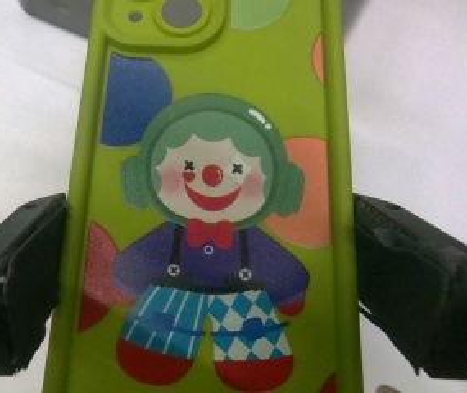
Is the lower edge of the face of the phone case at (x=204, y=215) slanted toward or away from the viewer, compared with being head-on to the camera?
toward the viewer
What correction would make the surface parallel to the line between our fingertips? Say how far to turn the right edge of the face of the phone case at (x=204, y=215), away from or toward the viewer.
turn it 5° away from the viewer
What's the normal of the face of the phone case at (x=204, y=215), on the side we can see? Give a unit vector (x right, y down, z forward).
(0.10, -0.24, -0.97)
